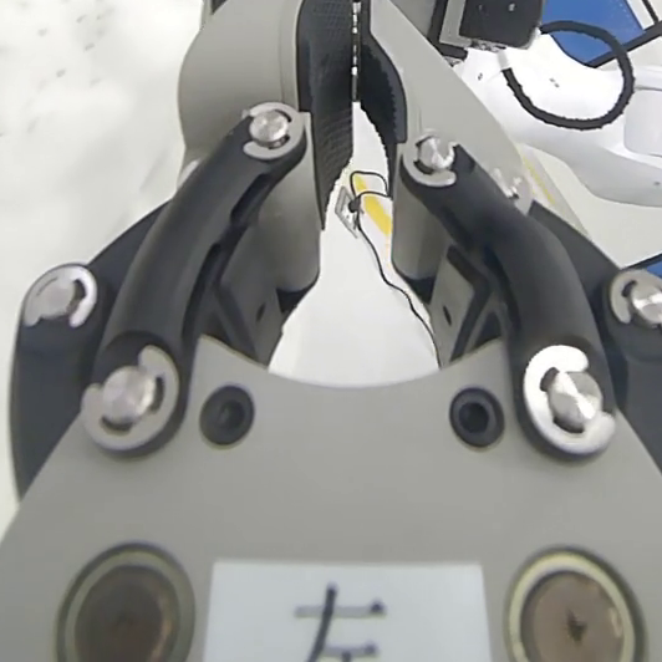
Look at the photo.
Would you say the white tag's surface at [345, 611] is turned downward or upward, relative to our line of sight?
Up
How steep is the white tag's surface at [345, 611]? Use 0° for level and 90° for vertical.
56°
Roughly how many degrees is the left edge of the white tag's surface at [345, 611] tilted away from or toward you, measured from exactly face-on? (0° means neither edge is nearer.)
Toward by 1°
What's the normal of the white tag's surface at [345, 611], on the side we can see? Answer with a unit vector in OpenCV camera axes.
(0.00, -0.47, -0.88)
